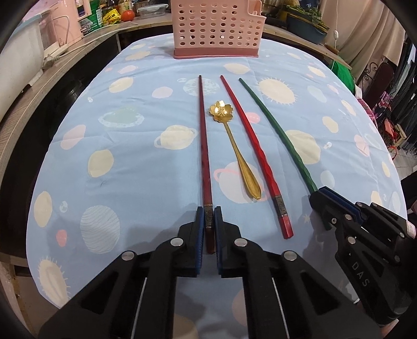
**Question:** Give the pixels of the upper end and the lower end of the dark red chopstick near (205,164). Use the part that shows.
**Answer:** (199,75) and (211,254)

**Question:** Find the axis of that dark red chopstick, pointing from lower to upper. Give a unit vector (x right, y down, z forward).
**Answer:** (-0.07, -0.88, 0.48)

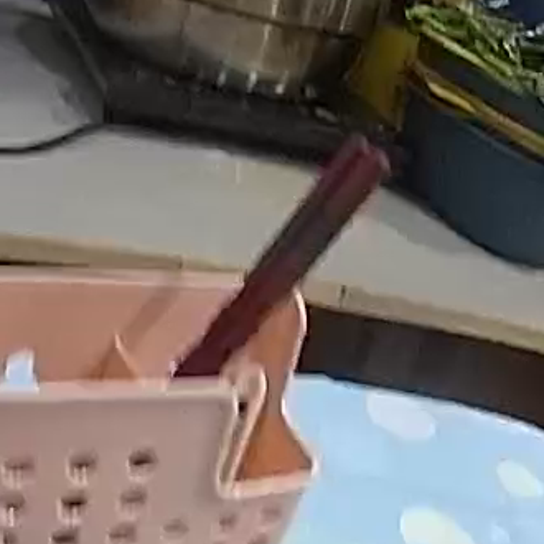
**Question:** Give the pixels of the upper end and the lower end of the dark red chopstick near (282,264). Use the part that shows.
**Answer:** (374,143) and (186,385)

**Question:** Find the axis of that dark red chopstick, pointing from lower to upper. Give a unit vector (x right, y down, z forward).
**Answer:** (0.62, -0.77, -0.14)

